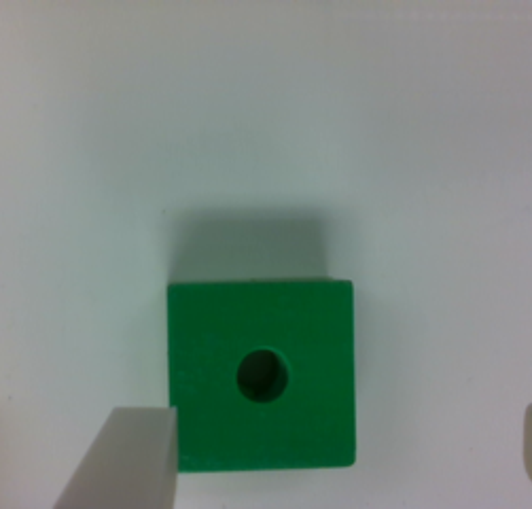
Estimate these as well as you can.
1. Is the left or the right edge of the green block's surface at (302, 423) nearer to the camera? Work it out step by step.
Normal (right, down, forward): [0.14, -0.01, -0.99]
Result: Left.
